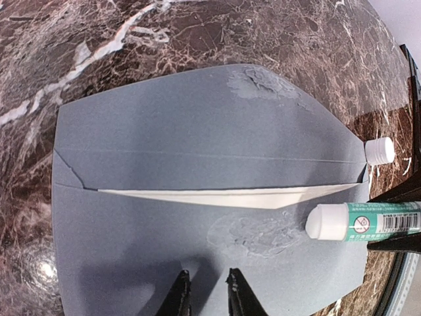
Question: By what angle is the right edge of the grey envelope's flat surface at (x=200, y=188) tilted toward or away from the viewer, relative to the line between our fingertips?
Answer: Away from the viewer by 22 degrees

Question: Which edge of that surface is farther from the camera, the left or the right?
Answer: The right edge

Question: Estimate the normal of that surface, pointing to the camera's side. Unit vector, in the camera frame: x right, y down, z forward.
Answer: [0.39, -0.14, -0.91]

